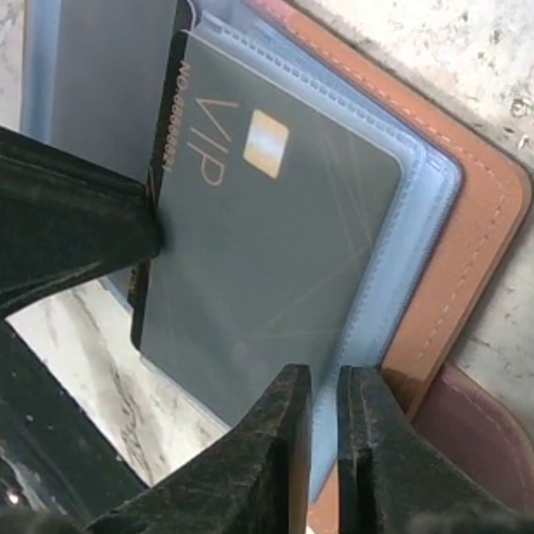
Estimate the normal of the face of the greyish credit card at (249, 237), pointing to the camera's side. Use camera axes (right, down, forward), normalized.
x=-0.72, y=0.23, z=-0.66
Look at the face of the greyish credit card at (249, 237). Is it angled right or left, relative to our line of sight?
Left
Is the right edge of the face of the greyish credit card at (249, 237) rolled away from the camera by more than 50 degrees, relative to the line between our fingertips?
No
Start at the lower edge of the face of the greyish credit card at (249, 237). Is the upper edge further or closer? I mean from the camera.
Closer
